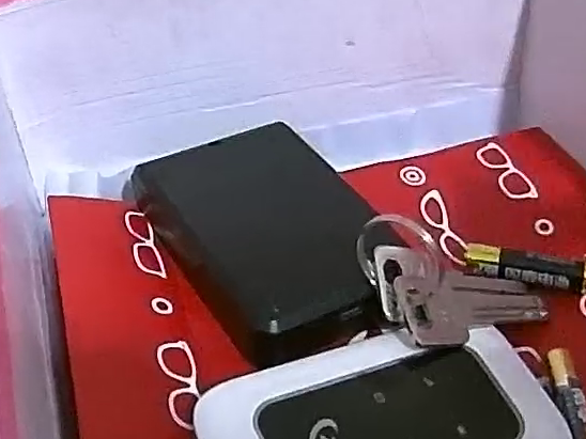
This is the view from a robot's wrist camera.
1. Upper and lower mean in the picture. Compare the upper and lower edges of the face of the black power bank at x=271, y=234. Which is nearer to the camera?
The lower edge
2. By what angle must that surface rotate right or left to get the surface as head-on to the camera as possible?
Turn it left by 1 degree
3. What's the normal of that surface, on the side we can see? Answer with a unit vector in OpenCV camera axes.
(0.03, -0.73, -0.69)
